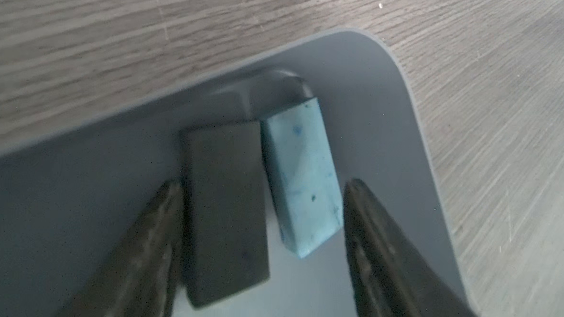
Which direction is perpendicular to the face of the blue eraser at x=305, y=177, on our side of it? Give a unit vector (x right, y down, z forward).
x=0.54, y=0.16, z=-0.82
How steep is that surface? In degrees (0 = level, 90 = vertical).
3°
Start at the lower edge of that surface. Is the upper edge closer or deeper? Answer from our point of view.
closer
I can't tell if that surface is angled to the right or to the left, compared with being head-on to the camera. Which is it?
right
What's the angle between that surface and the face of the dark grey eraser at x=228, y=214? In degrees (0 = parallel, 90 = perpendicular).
2°
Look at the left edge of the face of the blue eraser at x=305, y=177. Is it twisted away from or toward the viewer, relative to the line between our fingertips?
toward
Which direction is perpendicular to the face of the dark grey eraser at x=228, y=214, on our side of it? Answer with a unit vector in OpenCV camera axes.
x=0.53, y=0.13, z=-0.84
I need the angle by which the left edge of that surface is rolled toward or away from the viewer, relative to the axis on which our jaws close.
toward by 28°
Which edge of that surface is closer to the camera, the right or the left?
left
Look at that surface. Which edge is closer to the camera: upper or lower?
upper
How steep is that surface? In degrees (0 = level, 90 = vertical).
3°
